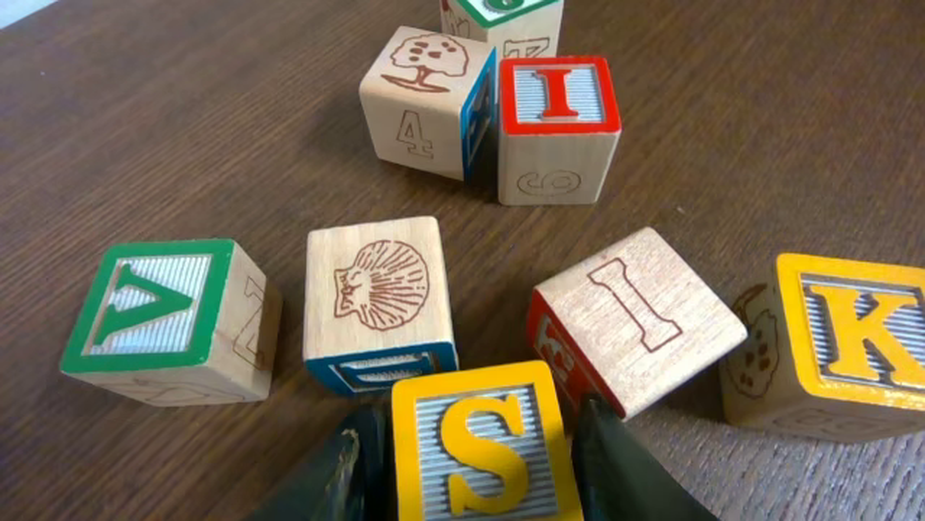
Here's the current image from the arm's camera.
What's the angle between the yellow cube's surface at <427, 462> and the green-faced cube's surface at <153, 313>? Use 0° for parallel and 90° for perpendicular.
3°
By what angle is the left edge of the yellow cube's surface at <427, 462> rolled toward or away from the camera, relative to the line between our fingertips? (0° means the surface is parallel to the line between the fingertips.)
Away by 2°
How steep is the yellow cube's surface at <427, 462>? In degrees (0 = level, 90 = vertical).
4°
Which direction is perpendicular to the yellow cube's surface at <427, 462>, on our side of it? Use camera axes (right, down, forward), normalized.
(-0.04, -0.43, -0.90)
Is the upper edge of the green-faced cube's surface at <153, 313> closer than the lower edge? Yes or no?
No
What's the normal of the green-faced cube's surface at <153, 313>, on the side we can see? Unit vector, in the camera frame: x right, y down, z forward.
(-0.03, -0.47, -0.88)
